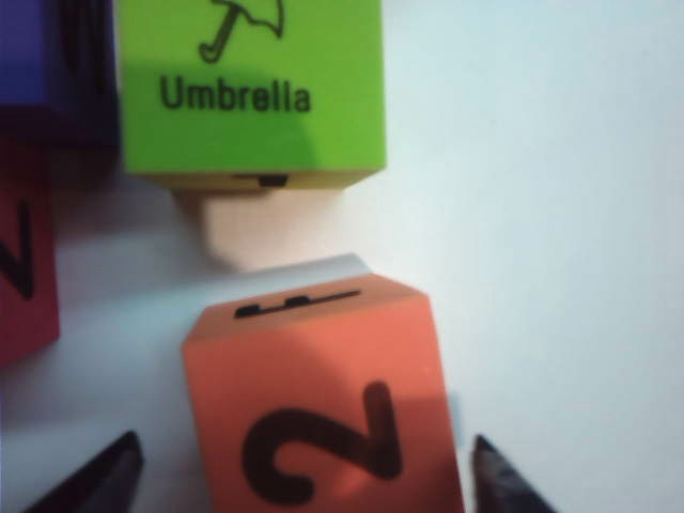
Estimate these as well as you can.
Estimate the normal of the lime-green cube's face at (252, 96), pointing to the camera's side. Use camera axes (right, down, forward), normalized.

[0.19, 0.05, -0.98]

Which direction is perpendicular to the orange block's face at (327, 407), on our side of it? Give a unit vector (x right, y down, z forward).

[0.14, 0.13, -0.98]

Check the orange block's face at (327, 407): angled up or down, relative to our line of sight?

Down

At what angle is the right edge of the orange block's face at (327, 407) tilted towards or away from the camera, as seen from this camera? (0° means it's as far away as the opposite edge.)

Away from the camera by 7 degrees

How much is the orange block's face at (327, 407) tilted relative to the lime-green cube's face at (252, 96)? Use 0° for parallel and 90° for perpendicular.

5 degrees

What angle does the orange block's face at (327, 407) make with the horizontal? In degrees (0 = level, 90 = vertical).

5 degrees

